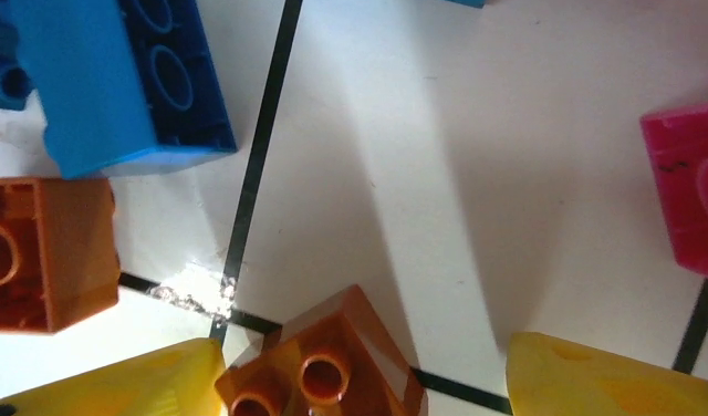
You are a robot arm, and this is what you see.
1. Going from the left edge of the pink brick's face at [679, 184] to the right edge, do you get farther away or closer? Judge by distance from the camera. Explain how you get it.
Normal (right, down, forward): (-0.94, 0.28, -0.22)
Result: Closer
